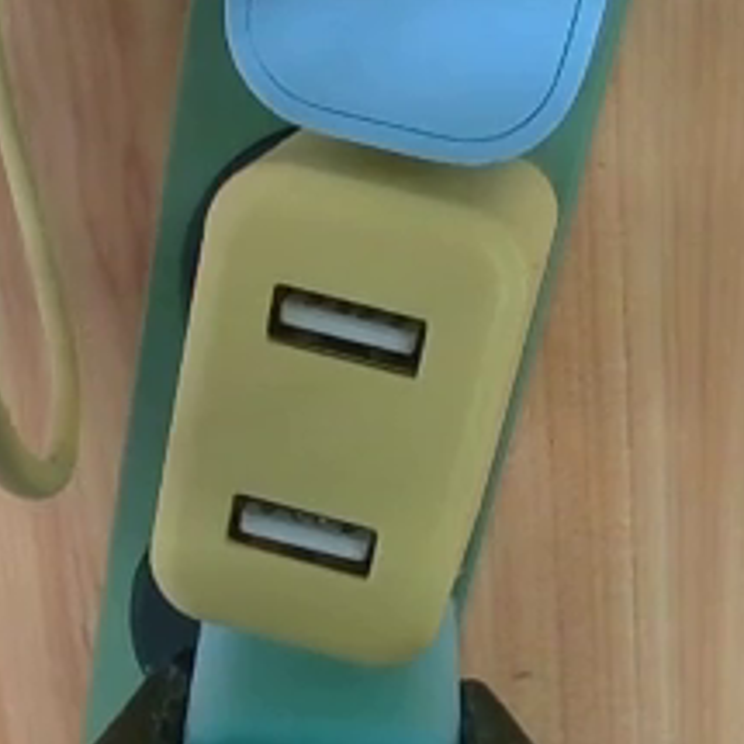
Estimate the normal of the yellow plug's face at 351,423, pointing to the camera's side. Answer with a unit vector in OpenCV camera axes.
(-0.09, 0.28, -0.95)
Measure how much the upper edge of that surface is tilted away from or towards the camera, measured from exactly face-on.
19° towards
